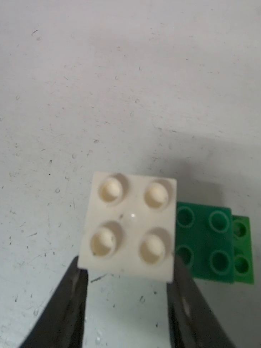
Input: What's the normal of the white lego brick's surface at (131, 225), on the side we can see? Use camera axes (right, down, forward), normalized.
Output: [-0.08, -0.26, -0.96]
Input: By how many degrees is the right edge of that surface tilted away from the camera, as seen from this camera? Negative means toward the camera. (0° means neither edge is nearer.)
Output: -4
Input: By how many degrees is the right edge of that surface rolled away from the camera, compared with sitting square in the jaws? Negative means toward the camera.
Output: -5
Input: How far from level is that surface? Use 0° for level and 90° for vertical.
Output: 1°
